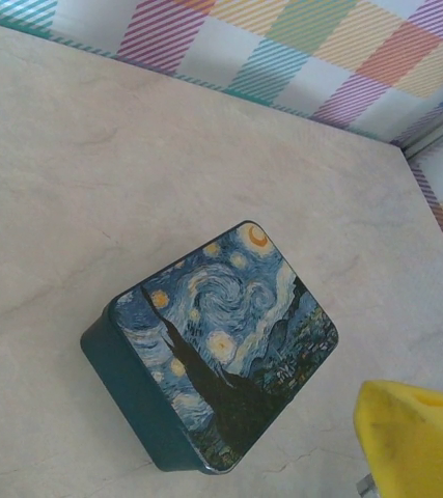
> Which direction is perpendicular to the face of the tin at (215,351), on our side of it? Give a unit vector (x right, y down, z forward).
[0.55, -0.45, -0.70]
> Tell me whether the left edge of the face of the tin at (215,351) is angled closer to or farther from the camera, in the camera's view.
Closer
